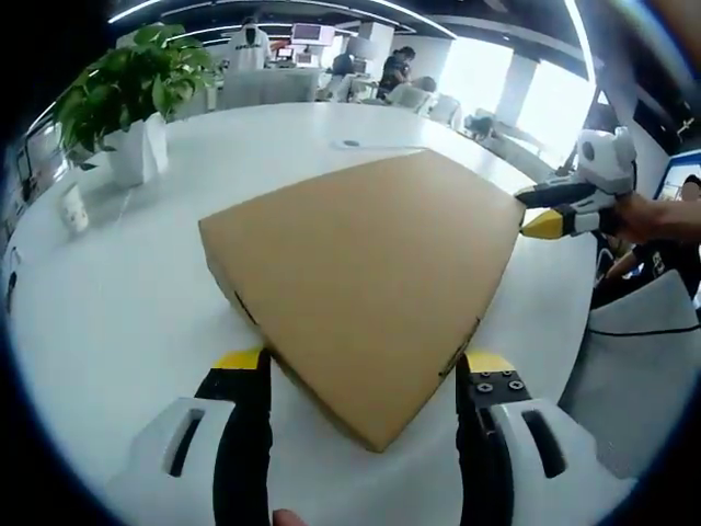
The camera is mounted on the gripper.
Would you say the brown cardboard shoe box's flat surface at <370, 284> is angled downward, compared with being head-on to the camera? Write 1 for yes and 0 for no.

0

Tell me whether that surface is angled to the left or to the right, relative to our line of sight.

to the right

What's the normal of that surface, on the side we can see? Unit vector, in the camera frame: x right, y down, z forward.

(0.17, -0.64, -0.75)

